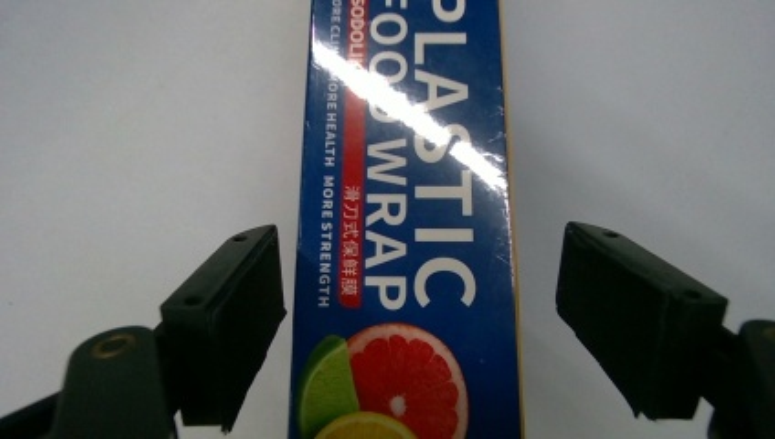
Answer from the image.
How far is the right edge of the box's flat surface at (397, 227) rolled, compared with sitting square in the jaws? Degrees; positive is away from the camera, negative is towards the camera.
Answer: -2
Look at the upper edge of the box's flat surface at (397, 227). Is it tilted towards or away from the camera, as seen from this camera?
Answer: Away.
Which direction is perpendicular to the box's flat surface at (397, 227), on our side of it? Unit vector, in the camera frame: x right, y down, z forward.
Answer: x=-0.02, y=-0.19, z=-0.98
